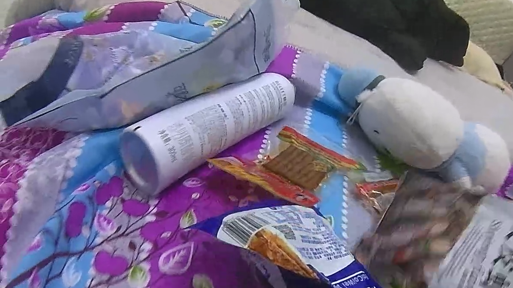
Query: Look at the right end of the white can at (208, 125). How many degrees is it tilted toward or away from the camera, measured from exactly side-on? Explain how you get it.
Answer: Ends: right (292, 84); left (128, 174)
Axis, left to right (right, down, forward): [0.58, -0.39, 0.72]
Result: 44° away
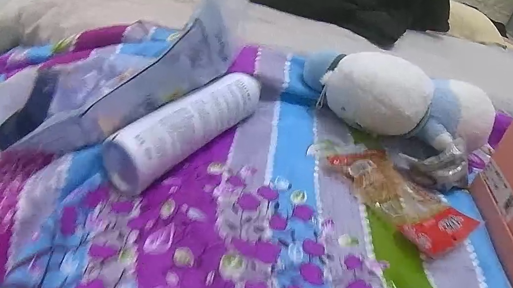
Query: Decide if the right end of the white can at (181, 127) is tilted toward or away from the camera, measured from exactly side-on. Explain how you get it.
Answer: Ends: right (259, 85); left (107, 176)
Axis, left to right (right, down, forward): [0.54, -0.39, 0.75]
Result: Away
